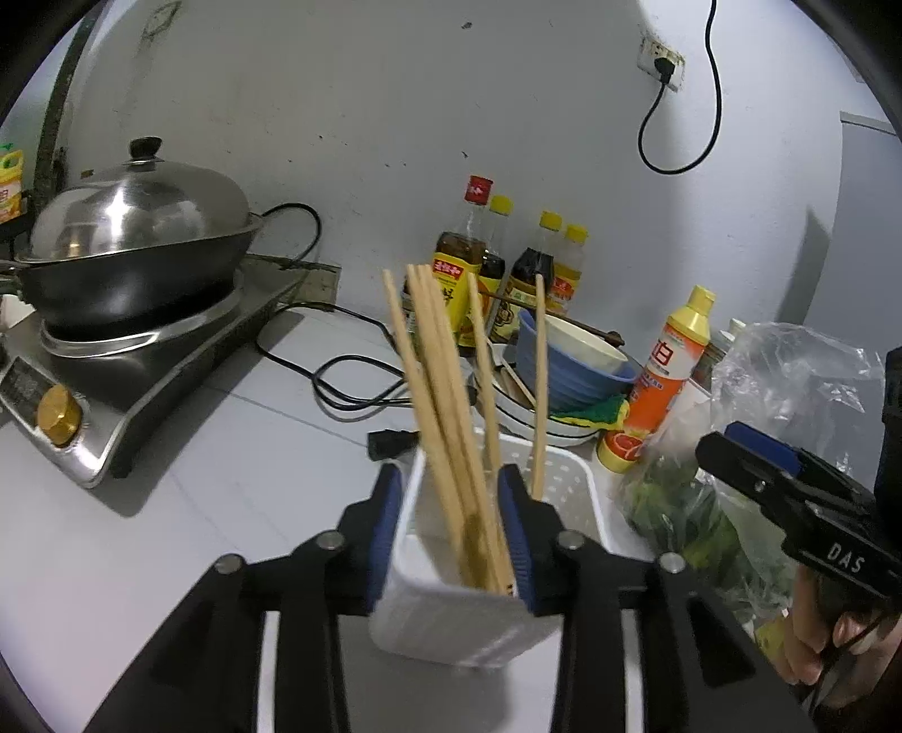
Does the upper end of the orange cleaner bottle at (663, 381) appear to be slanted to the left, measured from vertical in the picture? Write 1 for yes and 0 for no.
0

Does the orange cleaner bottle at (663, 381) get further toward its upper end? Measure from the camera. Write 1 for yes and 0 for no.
0

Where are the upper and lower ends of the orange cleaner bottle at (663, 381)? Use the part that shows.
(705, 288) and (610, 470)

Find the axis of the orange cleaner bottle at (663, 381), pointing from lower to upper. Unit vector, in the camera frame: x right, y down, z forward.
(0.27, -0.87, -0.42)

